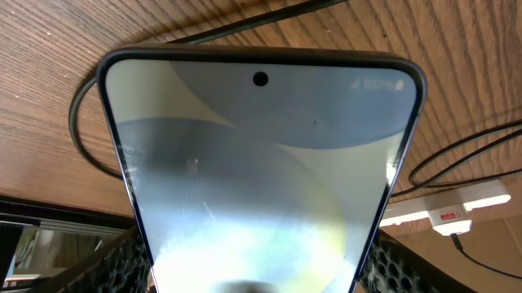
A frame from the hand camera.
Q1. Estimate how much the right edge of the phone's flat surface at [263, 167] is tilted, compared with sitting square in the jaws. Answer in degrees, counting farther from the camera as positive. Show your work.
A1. Normal (right, down, forward): x=-0.04, y=0.50, z=-0.87
Line between the fingertips: x=1.00, y=0.01, z=0.00
Result: -2

